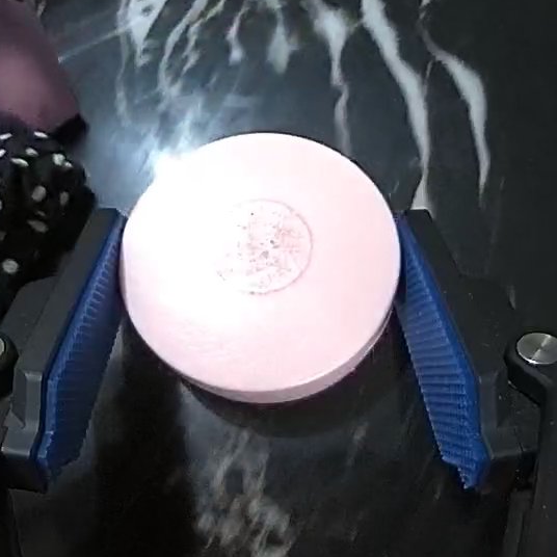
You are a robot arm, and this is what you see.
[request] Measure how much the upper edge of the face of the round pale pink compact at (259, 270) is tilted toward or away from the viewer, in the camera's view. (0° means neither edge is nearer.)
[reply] 19 degrees away from the viewer
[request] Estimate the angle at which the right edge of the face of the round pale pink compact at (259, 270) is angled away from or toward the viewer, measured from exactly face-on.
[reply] 5 degrees toward the viewer
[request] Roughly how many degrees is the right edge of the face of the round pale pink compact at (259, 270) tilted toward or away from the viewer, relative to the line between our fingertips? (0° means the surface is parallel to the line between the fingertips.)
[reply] 5 degrees toward the viewer
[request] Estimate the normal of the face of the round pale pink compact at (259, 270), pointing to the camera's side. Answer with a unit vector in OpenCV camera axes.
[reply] [-0.06, -0.31, -0.95]
